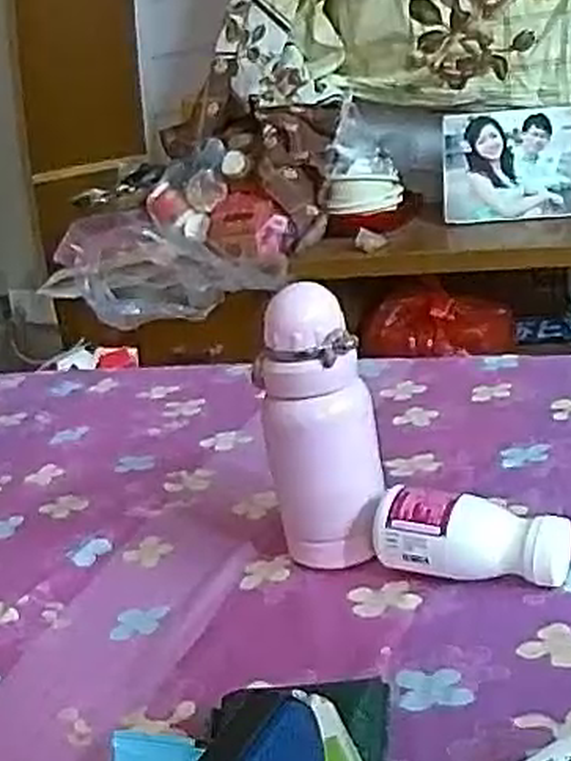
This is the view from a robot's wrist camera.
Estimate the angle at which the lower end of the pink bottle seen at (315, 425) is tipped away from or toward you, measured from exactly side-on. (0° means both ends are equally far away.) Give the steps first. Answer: Ends: lower (338, 568); upper (298, 282)
Axis, upper to lower (right, down, forward): x=0.14, y=0.96, z=0.23
Result: 17 deg away
